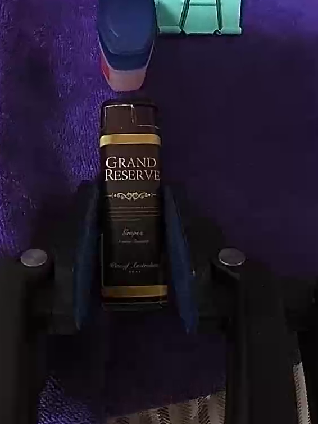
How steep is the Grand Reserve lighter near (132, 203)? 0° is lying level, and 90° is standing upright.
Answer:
1 degree
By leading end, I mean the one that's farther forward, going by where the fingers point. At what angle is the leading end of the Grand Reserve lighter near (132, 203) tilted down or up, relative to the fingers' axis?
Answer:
50 degrees up
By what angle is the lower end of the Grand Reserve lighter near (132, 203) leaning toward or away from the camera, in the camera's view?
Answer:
9 degrees toward the camera
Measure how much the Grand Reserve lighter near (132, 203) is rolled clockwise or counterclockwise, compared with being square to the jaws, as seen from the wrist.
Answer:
6 degrees counterclockwise
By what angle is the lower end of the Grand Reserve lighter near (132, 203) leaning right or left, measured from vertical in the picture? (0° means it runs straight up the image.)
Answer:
4 degrees right
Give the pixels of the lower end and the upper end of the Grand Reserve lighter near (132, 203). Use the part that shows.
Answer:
(140, 308) and (124, 98)
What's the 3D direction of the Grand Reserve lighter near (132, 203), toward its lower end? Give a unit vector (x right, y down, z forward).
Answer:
(0.10, 0.99, -0.12)
